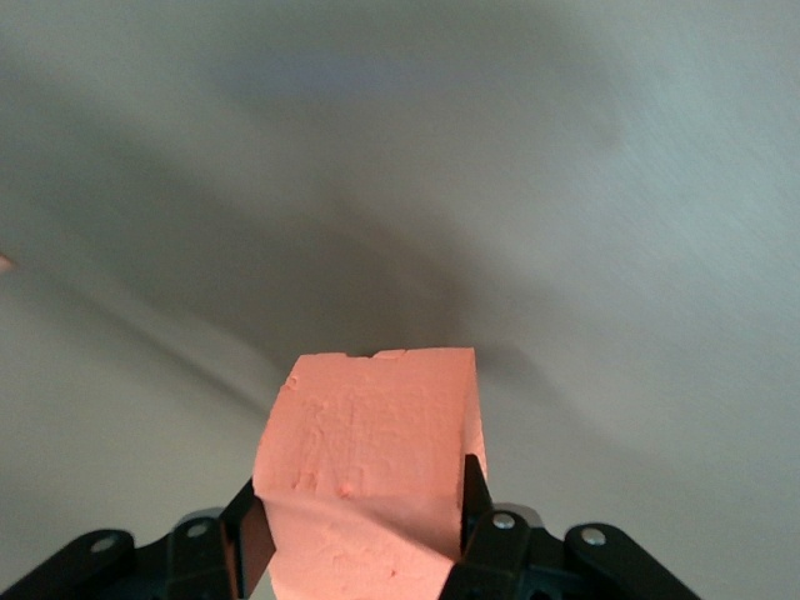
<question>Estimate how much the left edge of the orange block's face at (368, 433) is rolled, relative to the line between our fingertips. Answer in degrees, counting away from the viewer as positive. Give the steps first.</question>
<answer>Normal (right, down, forward): (-0.12, -0.79, -0.61)
Line between the fingertips: (1.00, -0.01, 0.00)
Result: 6</answer>
